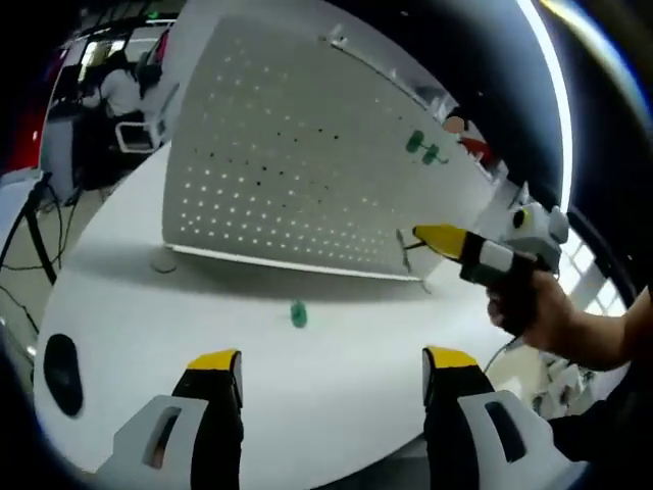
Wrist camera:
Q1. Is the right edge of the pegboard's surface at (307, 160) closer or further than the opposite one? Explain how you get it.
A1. Normal (right, down, forward): x=0.29, y=0.65, z=-0.70
Result: further

